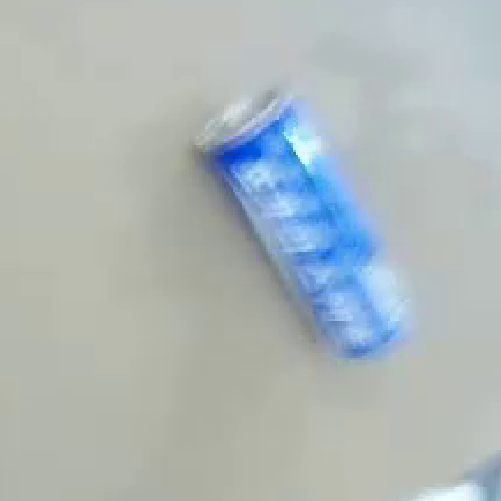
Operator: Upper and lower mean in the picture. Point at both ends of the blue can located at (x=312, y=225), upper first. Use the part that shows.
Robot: (x=238, y=101) and (x=375, y=354)
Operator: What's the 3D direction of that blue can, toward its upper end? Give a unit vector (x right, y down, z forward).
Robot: (-0.47, -0.80, -0.37)
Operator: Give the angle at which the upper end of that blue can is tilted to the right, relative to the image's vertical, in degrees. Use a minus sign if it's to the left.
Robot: -29
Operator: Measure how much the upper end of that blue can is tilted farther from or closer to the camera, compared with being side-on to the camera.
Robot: Closer by 23°
